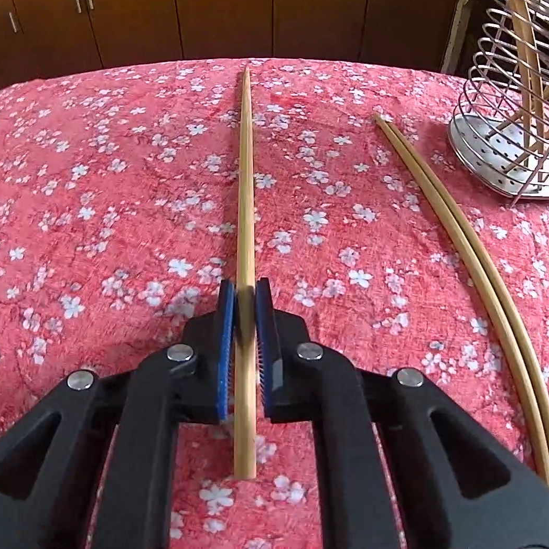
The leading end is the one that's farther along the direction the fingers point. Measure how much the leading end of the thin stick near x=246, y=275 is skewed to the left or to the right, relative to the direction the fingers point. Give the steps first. Ends: upper x=246, y=67; lower x=245, y=479
Axis, lower to upper (right, down, forward): (-0.05, -0.89, 0.46)
Fingers: (-0.09, -0.45, 0.89)
Result: 0°
